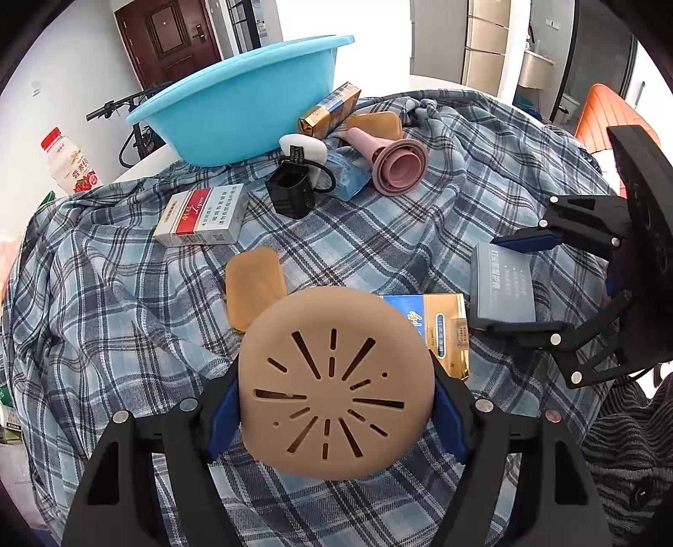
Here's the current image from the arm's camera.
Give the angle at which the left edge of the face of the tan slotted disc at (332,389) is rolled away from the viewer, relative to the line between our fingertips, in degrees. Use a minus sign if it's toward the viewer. 3
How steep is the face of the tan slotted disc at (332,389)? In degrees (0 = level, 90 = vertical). 21°
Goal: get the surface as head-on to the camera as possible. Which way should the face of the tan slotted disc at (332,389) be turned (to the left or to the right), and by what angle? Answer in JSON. {"turn": "right", "degrees": 3}
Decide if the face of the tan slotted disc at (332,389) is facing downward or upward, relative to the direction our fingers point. up
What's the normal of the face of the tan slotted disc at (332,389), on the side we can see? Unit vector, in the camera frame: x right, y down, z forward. x=-0.03, y=-0.18, z=-0.98
